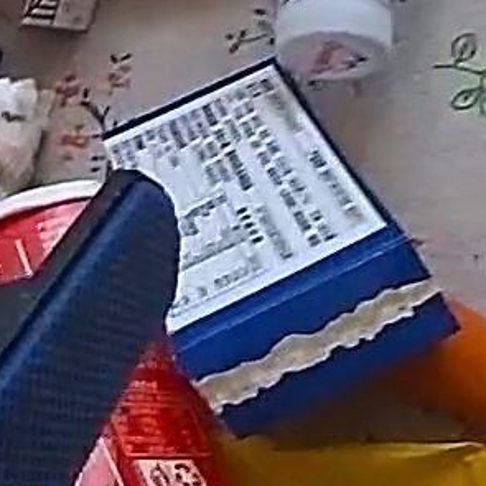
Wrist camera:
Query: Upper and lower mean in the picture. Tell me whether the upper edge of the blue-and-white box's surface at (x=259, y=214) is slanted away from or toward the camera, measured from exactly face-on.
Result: Away from the camera.
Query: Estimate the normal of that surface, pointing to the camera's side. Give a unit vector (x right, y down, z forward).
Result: x=-0.34, y=-0.68, z=-0.65
